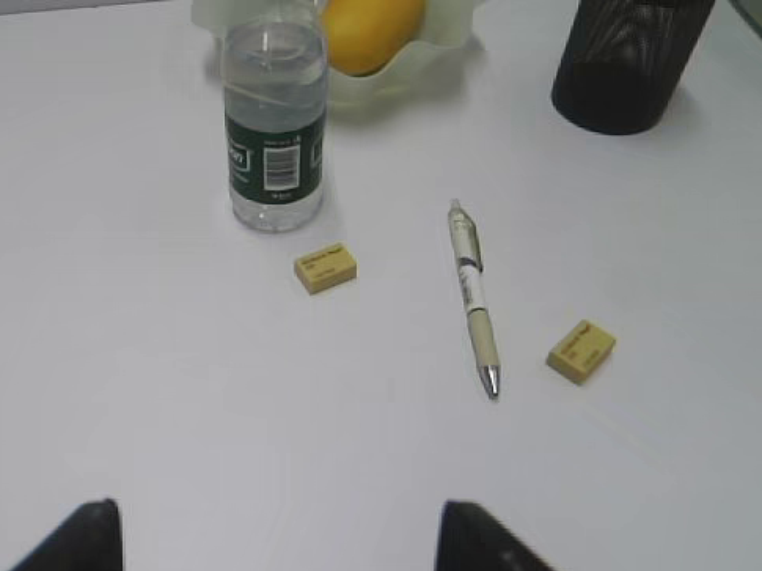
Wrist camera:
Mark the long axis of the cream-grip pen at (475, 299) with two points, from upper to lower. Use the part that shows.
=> (457, 199) and (493, 399)
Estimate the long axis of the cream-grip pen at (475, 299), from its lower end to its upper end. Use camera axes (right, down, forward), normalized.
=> x=-0.07, y=-0.74, z=0.67
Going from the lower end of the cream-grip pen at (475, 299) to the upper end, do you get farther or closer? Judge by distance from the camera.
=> Farther.
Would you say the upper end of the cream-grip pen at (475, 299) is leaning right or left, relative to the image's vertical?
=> Left.
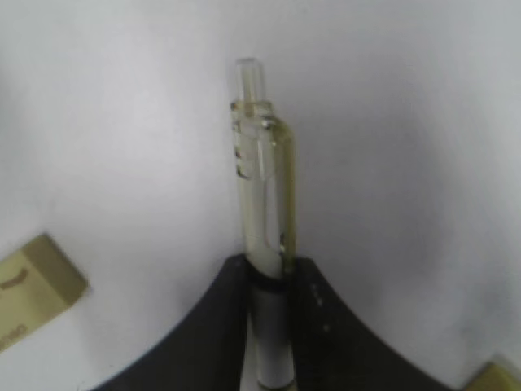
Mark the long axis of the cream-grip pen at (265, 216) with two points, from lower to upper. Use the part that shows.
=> (277, 388) and (254, 58)
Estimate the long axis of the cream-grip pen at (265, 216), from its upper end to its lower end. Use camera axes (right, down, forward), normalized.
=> x=0.07, y=0.96, z=0.28
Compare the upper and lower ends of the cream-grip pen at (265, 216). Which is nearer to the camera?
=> The upper end.
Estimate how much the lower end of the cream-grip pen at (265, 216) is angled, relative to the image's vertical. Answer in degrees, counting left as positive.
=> -4
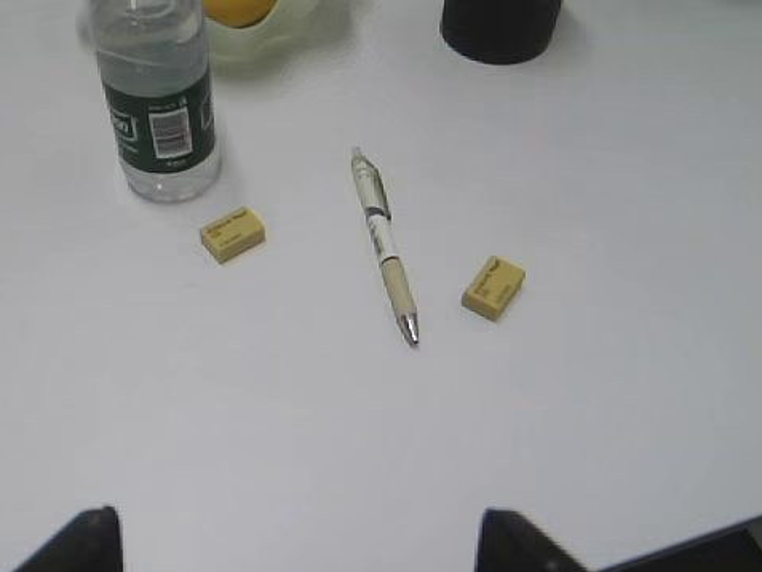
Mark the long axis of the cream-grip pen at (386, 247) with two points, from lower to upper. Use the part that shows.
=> (414, 346) and (358, 146)
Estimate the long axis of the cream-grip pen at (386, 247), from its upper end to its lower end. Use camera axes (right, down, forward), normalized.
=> x=0.21, y=0.77, z=-0.61
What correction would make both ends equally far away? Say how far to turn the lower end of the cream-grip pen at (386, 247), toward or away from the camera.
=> Turn it 41 deg away from the camera.
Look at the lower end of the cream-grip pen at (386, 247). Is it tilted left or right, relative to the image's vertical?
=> Right.
